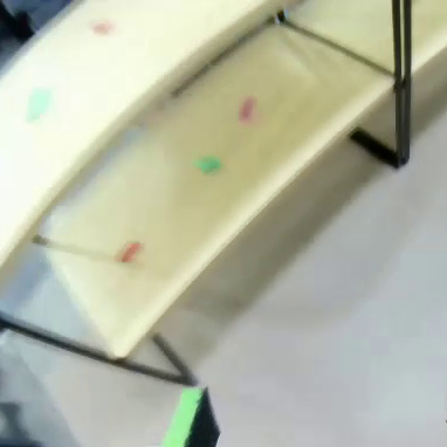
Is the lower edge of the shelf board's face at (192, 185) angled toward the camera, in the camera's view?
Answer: yep
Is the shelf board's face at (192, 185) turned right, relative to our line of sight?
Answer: nope
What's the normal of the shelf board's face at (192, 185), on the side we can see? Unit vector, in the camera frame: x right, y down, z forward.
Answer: [-0.36, -0.43, -0.83]
